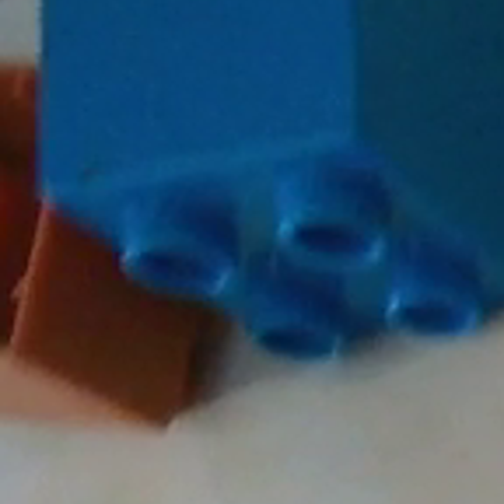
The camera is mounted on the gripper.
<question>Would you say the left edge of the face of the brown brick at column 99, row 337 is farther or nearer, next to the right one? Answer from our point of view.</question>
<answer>nearer</answer>
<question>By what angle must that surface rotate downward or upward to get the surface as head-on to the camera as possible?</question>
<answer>turn it up by 6 deg</answer>
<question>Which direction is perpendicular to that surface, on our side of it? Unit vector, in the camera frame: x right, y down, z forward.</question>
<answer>(0.77, 0.06, -0.63)</answer>
